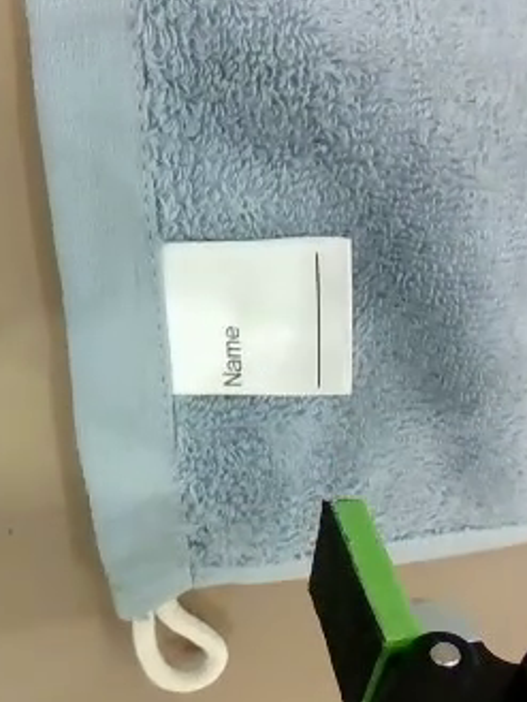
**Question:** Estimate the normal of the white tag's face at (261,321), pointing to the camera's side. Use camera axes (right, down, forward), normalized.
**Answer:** x=0.22, y=0.42, z=-0.88

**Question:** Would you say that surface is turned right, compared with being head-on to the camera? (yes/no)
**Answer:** yes

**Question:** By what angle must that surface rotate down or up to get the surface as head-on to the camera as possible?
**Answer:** turn it 24 degrees up

